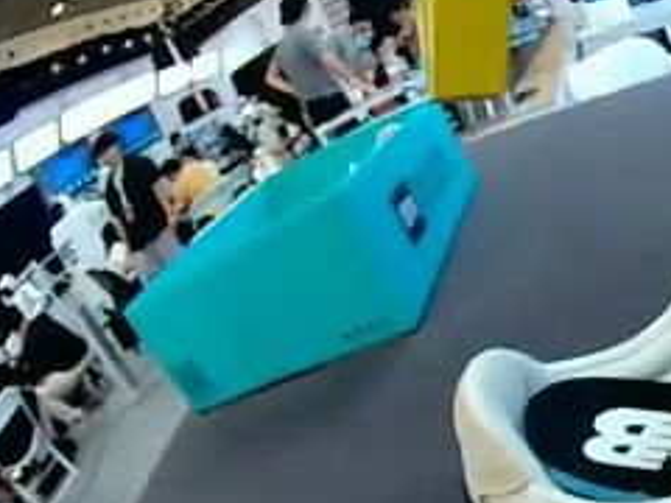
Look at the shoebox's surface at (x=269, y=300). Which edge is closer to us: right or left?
Right

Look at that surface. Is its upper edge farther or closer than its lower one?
Closer

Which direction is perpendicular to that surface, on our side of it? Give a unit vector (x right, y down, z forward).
[-0.32, 0.46, -0.83]

